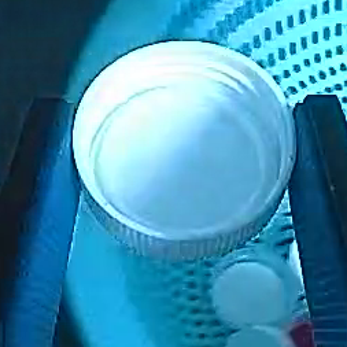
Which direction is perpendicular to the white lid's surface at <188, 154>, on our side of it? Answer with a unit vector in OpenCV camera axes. (-0.03, -0.33, -0.94)
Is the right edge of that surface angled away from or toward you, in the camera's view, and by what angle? toward by 1 deg
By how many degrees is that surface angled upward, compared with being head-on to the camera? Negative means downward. 20
